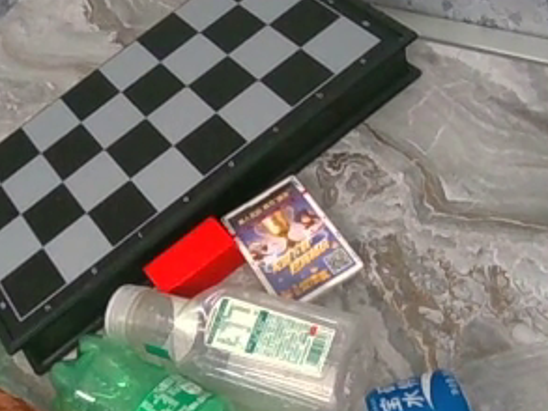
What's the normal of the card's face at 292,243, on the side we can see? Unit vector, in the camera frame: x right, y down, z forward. [-0.22, -0.52, -0.82]
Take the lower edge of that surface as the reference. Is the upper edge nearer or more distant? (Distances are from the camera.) More distant
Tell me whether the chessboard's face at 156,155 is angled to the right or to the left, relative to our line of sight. Left
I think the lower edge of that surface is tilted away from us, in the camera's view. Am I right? Nope
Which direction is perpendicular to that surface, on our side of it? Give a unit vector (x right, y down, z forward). [-0.22, -0.53, -0.82]
